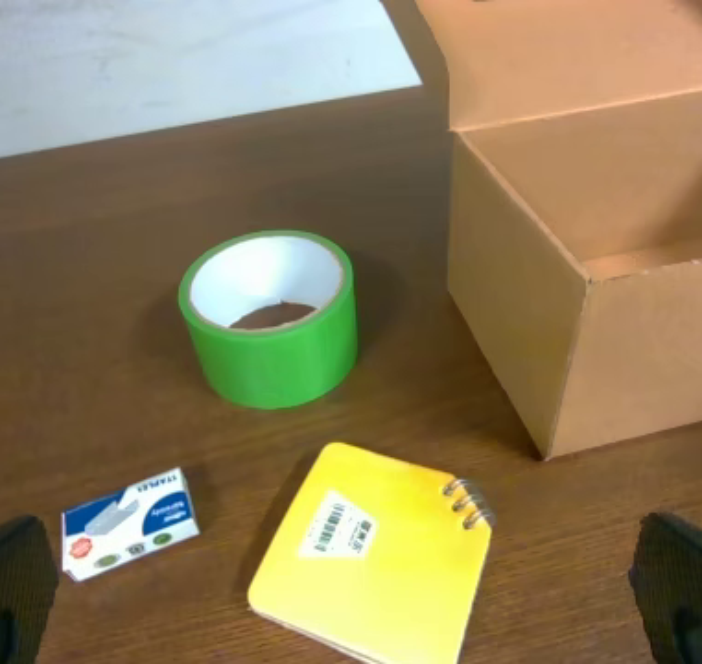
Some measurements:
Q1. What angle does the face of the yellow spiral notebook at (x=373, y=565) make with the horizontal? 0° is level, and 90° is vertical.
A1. 2°

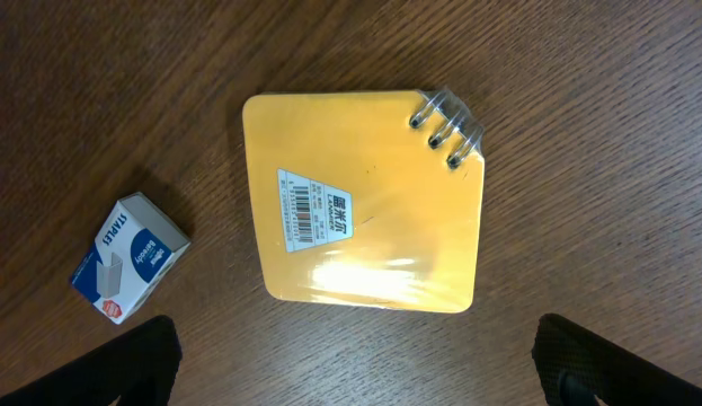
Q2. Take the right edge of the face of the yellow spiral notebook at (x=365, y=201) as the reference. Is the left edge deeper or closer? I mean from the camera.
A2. deeper

